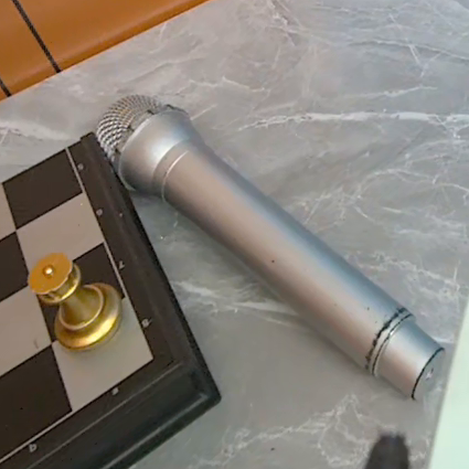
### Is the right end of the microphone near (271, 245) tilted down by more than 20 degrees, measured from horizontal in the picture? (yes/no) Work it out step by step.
Ends: right (432, 376); left (107, 111)
Result: Yes.

